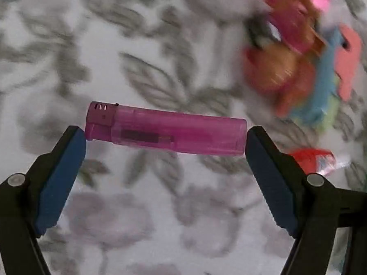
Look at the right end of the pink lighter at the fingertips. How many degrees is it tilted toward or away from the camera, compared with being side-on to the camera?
2 degrees away

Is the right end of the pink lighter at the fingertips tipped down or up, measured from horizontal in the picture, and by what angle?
8 degrees down

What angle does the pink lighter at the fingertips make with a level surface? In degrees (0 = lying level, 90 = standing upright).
1 degree

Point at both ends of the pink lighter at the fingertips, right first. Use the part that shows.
x=245, y=141 and x=86, y=118

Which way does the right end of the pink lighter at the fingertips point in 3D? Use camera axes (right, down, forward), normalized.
[0.99, 0.13, 0.11]

